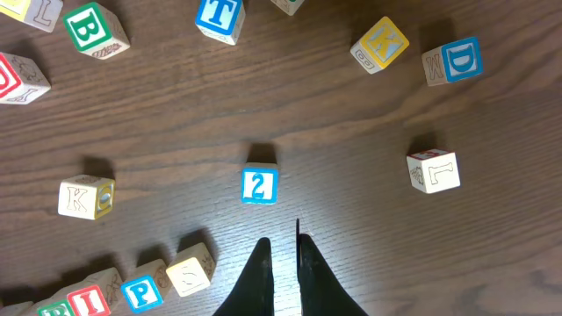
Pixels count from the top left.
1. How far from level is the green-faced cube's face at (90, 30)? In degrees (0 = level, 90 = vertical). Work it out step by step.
Normal (right, down, forward): [0.05, 0.16, -0.99]
Up: [0.03, 0.14, -0.99]
Result: 1 degree.
